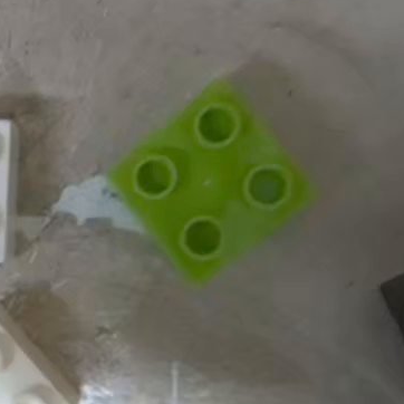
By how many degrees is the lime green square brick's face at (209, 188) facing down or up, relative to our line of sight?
2° up.
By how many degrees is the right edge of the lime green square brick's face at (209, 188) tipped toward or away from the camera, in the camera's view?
7° away.
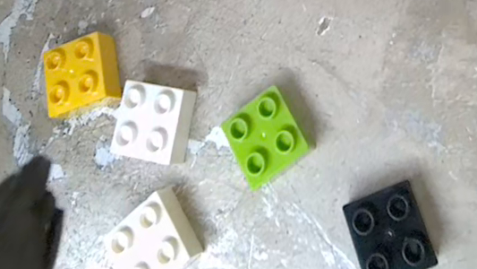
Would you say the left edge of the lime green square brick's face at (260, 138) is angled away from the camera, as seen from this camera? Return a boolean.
True
